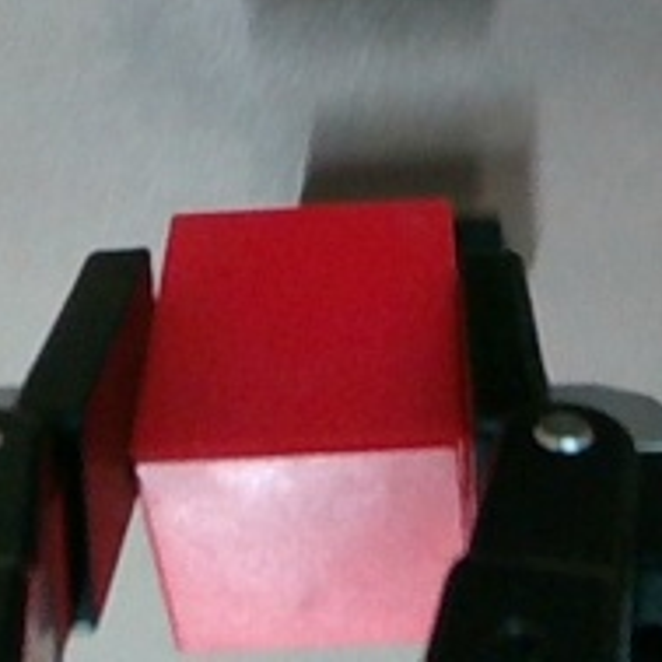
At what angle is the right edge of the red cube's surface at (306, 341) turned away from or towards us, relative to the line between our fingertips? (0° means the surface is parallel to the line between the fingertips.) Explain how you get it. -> Normal (right, down, forward): [-0.07, -0.67, -0.73]
Line between the fingertips: [1.00, -0.01, -0.04]
Result: Towards by 2 degrees.
